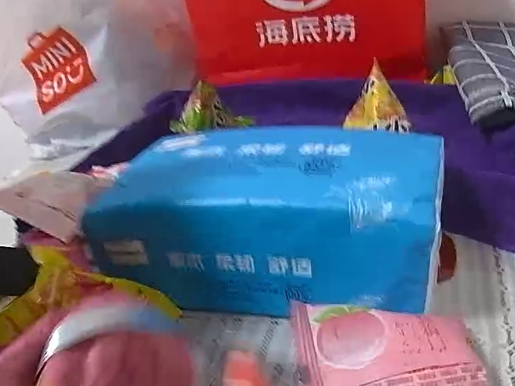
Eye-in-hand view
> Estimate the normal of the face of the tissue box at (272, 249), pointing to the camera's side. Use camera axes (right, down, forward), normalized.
[-0.34, 0.39, -0.85]
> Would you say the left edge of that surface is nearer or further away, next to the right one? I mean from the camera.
further away
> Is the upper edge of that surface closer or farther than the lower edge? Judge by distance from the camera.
closer
